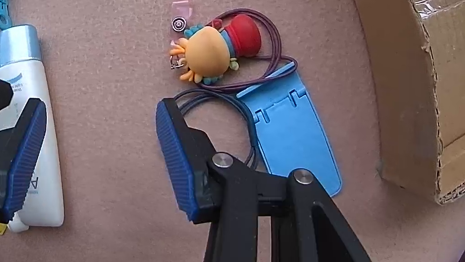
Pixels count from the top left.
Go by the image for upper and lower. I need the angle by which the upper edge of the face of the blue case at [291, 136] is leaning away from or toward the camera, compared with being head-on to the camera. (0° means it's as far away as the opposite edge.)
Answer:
Toward the camera by 3°
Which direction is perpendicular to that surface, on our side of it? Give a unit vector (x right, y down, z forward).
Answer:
x=-0.07, y=0.03, z=-1.00
